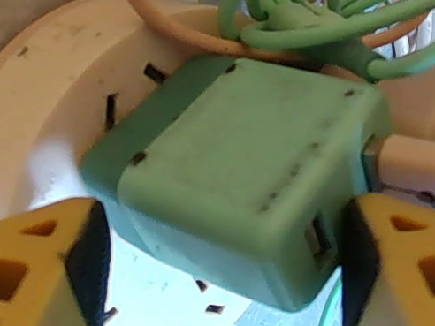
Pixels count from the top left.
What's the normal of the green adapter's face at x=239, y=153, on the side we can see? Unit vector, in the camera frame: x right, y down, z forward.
(-0.21, -0.64, -0.74)

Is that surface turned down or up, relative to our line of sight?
up

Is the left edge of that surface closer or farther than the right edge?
farther

